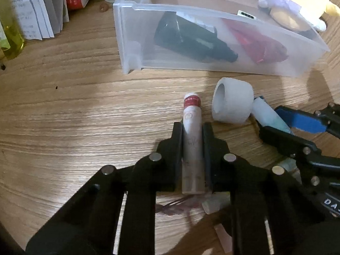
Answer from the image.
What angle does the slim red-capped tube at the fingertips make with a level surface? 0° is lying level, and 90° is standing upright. 12 degrees
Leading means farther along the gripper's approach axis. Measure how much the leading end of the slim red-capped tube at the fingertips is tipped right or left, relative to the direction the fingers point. 0 degrees
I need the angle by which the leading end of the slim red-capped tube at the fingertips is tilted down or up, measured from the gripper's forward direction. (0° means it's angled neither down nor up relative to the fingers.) up by 29 degrees
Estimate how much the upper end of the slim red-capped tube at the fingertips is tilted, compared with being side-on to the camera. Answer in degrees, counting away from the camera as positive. 28
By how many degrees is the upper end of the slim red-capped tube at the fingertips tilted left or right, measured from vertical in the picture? 0 degrees
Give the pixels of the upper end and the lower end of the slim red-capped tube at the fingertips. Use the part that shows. (192,93) and (192,193)
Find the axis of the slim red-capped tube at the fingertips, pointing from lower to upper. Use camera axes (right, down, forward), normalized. x=0.09, y=-0.85, z=0.51
